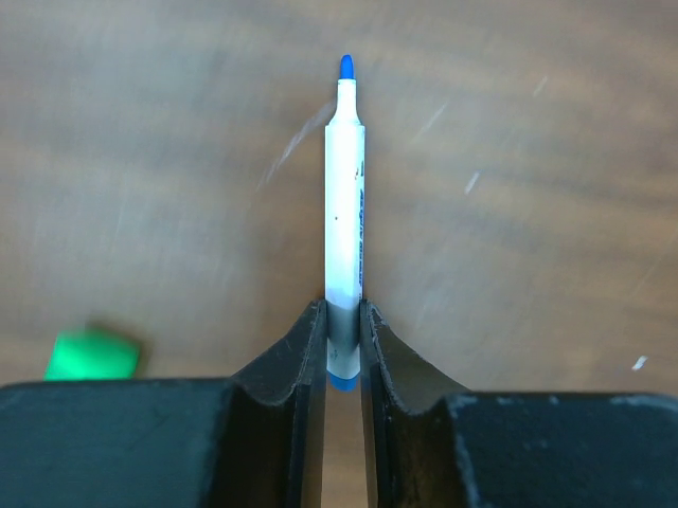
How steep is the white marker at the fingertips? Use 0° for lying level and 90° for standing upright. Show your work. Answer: Ends: upper x=345, y=55; lower x=342, y=389
Axis, lower to upper (right, down, forward): (0.01, -0.98, -0.20)
Up: (0.05, 0.27, -0.96)
Result: 4°.
